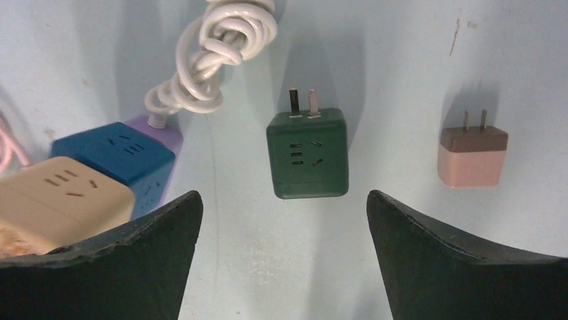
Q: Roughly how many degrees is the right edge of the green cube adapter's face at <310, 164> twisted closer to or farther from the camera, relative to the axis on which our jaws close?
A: 5° closer
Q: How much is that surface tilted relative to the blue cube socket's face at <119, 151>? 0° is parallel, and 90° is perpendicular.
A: 87°
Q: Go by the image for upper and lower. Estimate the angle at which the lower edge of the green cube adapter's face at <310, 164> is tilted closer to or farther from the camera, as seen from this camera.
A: 20° farther
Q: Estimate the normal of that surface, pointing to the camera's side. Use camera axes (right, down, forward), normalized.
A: x=-0.09, y=0.33, z=-0.94
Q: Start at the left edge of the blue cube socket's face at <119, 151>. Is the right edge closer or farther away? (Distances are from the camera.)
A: farther away
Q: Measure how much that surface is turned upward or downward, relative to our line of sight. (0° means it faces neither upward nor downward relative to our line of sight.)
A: 57° up
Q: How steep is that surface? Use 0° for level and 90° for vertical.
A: 88°
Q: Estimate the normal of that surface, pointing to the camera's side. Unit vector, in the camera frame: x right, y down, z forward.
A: x=0.46, y=-0.80, z=-0.38
